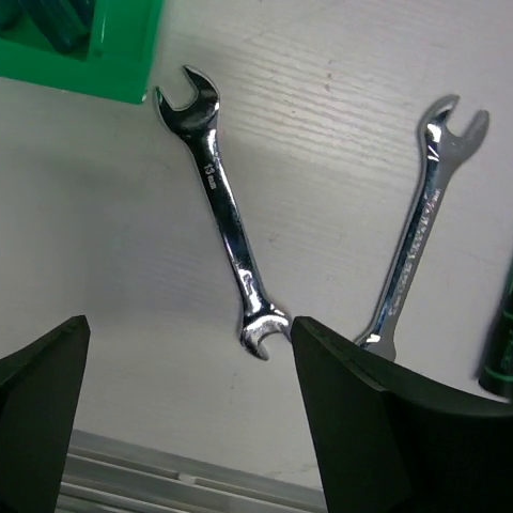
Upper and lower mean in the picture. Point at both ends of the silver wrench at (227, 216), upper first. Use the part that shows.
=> (178, 69) and (273, 357)
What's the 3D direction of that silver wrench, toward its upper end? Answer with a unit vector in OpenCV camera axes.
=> (-0.28, -0.89, -0.37)
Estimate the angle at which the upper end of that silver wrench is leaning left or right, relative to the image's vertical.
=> 18° left
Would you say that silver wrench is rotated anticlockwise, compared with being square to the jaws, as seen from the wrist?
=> yes
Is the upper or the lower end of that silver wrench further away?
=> lower
